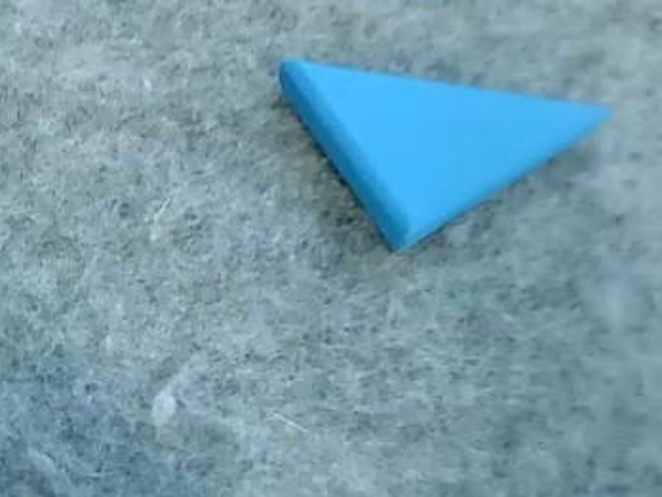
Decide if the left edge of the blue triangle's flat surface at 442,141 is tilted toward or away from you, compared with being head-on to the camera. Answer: toward me
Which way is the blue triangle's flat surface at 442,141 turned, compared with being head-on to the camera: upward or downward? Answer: upward
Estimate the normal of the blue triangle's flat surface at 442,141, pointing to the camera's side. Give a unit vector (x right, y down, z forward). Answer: [0.18, -0.36, -0.92]
